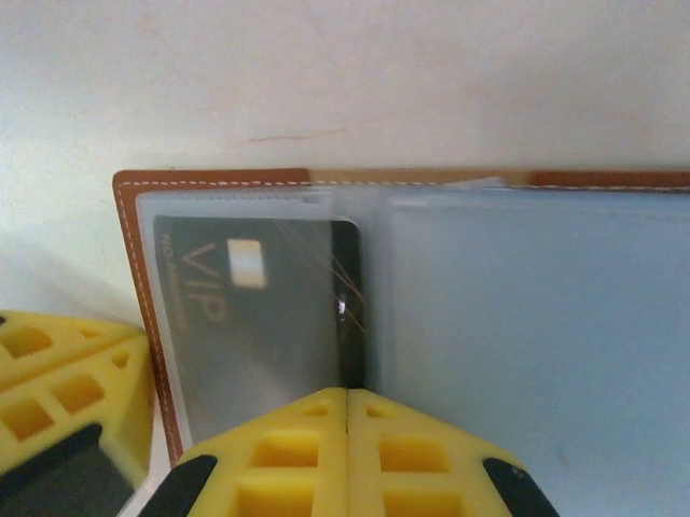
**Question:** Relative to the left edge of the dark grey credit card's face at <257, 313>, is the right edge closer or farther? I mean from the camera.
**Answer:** Closer.

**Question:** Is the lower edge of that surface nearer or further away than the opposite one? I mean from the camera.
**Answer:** Further away.

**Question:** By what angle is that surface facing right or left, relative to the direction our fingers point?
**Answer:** 24 degrees left.

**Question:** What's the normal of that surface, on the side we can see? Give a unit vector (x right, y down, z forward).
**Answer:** (-0.40, 0.27, -0.87)

